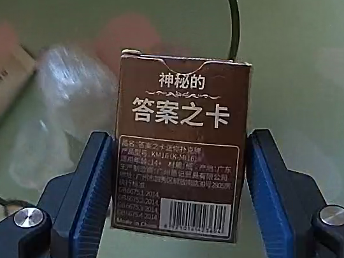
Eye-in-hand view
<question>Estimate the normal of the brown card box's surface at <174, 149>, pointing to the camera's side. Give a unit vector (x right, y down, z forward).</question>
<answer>[-0.18, 0.06, -0.98]</answer>
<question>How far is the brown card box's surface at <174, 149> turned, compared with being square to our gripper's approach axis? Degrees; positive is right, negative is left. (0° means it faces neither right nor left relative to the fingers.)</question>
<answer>-10</answer>
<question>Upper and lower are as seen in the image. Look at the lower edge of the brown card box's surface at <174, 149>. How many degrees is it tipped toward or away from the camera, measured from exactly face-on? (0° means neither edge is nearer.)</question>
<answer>6 deg away</answer>
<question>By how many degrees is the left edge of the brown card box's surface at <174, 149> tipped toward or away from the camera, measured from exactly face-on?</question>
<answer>10 deg away</answer>
